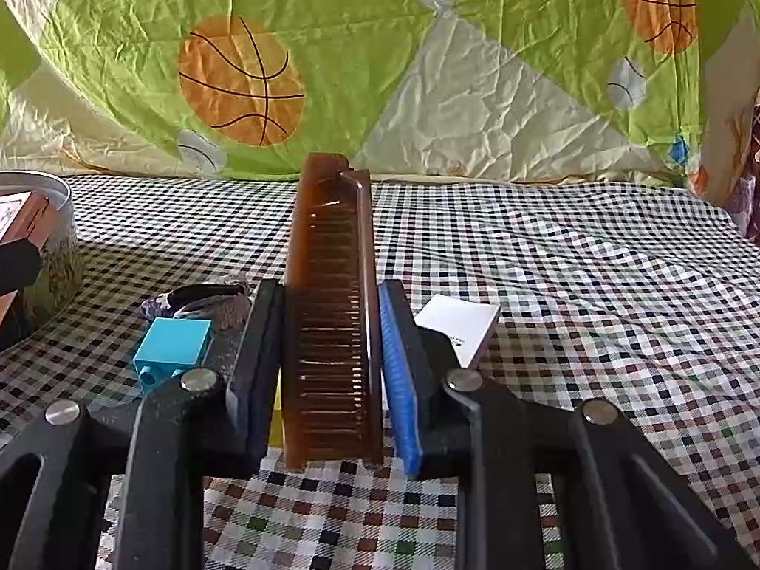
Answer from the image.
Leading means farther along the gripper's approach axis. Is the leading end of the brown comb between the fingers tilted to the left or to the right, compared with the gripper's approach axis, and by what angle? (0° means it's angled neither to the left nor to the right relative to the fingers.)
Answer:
1° right
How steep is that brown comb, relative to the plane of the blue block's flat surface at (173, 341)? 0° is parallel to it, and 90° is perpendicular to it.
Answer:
36°
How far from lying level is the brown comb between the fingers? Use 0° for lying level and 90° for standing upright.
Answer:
35°
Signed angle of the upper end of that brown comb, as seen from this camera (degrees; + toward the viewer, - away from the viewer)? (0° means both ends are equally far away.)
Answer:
-25
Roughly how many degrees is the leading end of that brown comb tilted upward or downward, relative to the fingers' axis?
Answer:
36° up
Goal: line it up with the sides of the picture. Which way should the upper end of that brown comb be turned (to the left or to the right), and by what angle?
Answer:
Turn it 1° left
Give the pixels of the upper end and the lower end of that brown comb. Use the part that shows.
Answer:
(333, 154) and (329, 470)
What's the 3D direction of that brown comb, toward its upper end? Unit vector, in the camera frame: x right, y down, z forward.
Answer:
[-0.05, -0.90, 0.43]
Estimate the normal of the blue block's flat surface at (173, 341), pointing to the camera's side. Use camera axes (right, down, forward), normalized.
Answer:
[0.04, -0.87, -0.48]
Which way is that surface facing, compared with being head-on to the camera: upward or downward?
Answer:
Up
